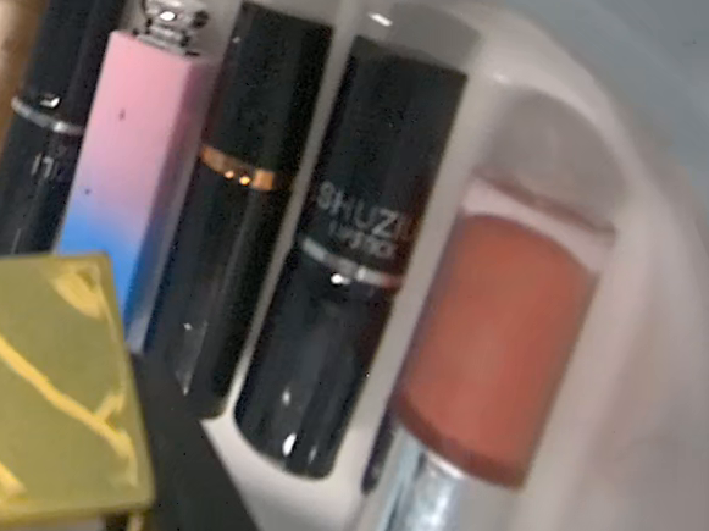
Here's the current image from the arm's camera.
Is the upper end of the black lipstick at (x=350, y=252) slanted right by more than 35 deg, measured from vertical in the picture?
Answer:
no
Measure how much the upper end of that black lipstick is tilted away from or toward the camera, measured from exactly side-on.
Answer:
18 deg toward the camera
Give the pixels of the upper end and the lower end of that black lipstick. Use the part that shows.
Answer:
(x=414, y=52) and (x=280, y=468)
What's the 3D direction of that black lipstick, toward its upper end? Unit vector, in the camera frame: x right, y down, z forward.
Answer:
x=0.36, y=-0.89, z=-0.30
